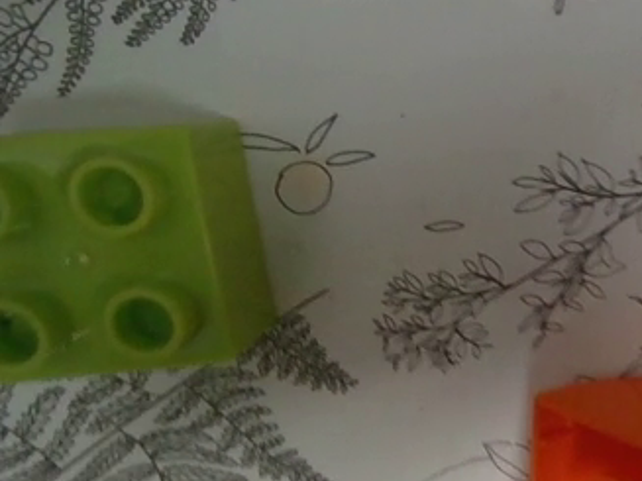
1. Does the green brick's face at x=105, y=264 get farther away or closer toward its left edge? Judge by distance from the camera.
farther away
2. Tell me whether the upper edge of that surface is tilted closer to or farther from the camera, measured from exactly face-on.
closer
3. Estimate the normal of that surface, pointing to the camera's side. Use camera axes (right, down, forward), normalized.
(-0.20, 0.18, -0.96)
